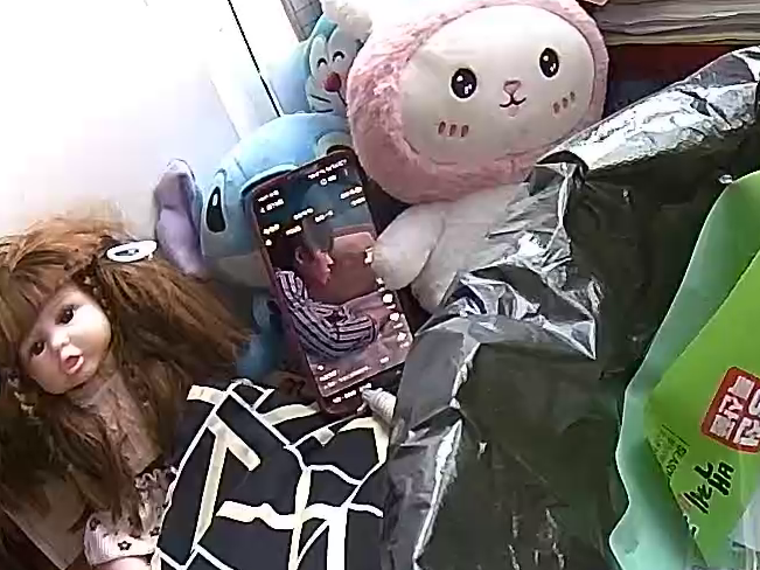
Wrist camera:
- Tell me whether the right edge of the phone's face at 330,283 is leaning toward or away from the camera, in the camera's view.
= Toward the camera.
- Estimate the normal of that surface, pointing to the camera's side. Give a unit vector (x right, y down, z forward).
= x=-0.27, y=0.06, z=-0.96
